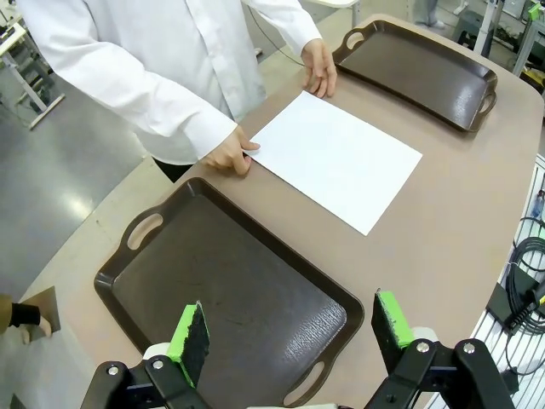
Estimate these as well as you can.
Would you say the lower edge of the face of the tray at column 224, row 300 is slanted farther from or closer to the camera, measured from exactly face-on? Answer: Closer to the camera.
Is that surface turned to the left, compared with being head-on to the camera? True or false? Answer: True.
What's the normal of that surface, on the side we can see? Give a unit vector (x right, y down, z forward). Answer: (-0.12, -0.47, -0.88)
